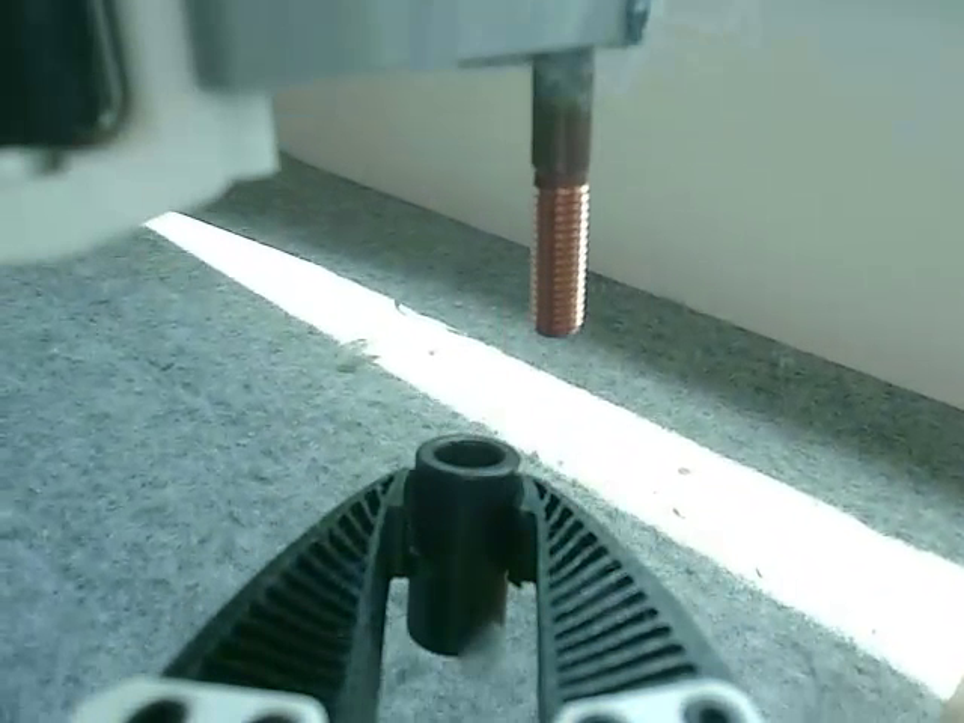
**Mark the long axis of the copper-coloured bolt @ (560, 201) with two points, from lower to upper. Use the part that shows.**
(562, 336) and (559, 50)

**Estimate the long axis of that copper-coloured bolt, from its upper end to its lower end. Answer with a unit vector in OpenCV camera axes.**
[0.06, 0.92, 0.39]

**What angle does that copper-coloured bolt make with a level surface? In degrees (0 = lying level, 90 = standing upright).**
77 degrees

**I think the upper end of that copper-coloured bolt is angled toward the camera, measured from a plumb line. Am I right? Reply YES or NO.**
NO

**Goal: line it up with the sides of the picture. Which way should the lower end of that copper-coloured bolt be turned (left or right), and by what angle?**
turn it left by 1 degree

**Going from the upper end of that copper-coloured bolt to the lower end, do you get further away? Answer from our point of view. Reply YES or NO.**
YES

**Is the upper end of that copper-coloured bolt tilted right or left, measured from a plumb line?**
left

